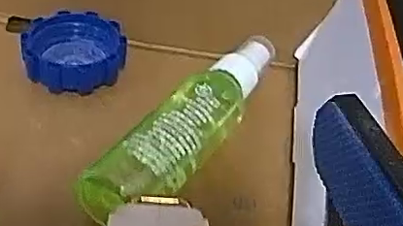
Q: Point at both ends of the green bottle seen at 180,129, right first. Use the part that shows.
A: 272,43 and 85,210
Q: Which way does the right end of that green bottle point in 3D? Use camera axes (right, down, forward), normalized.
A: [0.54, -0.50, 0.67]
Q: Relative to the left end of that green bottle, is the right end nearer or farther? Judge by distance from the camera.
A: farther
